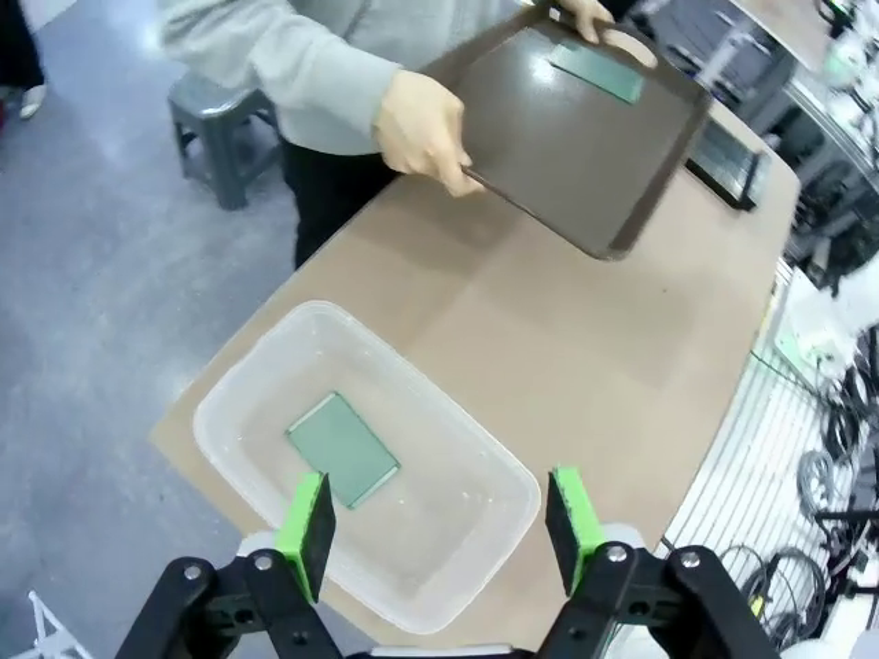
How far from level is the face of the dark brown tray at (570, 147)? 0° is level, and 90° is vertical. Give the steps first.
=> Normal (right, down, forward): x=0.07, y=-0.34, z=-0.94
Up: x=0.17, y=-0.32, z=-0.93
Result: 6°
